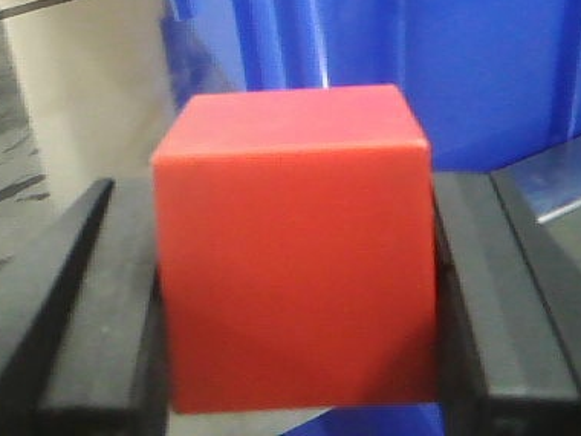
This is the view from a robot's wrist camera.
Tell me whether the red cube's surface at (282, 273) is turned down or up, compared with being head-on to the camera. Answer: down
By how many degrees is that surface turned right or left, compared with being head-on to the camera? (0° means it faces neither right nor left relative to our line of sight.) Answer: 3° right
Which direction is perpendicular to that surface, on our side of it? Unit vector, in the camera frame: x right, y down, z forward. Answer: (0.04, 0.54, -0.84)
